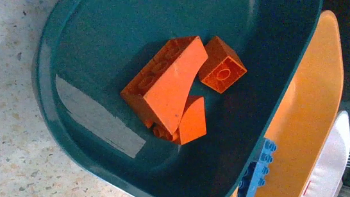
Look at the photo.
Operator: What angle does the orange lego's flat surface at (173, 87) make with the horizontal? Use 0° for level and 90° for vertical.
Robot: 2°
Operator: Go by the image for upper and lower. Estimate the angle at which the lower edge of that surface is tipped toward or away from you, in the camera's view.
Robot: 4° away from me
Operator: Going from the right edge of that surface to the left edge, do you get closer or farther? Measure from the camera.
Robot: closer
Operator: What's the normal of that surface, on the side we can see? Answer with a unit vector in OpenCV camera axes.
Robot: (0.66, 0.09, -0.75)
